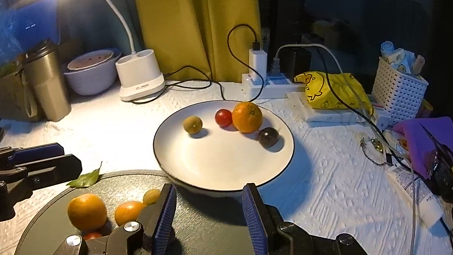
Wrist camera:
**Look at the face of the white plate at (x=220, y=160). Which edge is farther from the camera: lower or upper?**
The upper edge

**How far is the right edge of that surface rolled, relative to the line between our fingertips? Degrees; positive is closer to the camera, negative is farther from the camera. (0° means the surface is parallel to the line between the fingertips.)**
3

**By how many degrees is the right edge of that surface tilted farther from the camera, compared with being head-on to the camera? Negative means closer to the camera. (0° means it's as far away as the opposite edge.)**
0

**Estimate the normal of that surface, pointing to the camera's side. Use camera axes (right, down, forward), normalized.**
x=0.01, y=-0.79, z=-0.61

